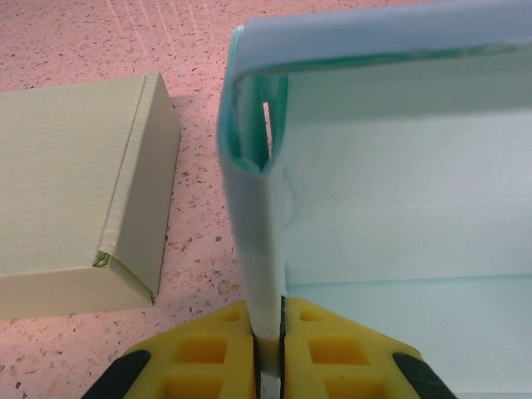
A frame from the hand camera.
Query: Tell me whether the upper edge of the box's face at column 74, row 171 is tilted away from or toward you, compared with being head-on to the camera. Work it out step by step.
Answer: Normal (right, down, forward): (-0.10, -0.56, -0.82)
Result: away
